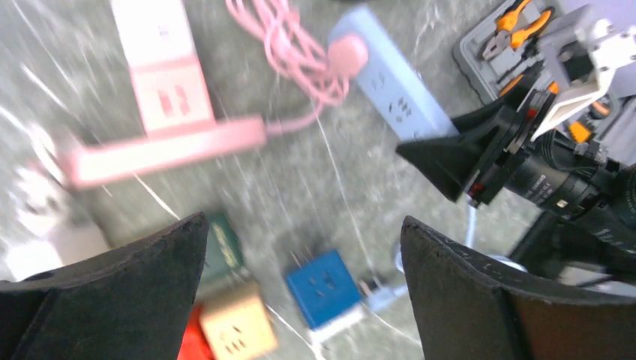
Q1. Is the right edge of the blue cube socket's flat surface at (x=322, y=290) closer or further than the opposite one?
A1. further

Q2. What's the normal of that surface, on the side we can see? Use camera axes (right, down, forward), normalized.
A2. x=0.19, y=-0.27, z=-0.94

